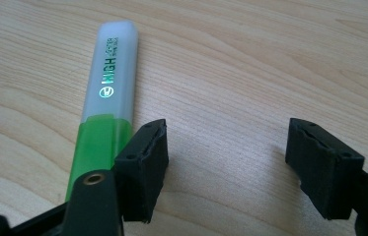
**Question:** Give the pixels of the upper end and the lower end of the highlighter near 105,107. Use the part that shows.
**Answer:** 122,18 and 88,199

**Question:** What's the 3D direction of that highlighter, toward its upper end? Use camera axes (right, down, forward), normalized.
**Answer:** [-0.04, -0.85, 0.53]

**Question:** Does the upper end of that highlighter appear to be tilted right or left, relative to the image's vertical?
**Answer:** right

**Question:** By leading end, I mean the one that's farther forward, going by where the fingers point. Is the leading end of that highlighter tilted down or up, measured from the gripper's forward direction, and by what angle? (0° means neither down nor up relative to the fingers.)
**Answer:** up by 40 deg

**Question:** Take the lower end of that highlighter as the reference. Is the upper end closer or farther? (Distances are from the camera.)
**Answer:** farther

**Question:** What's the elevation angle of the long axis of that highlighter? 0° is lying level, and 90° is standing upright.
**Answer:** 1 deg

